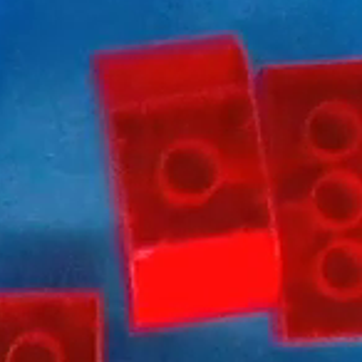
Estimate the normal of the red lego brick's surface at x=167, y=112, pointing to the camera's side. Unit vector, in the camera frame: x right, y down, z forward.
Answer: x=0.07, y=-0.18, z=-0.98
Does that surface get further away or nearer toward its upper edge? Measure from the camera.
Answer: Further away
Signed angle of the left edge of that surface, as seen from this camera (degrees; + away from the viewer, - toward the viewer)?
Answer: -3
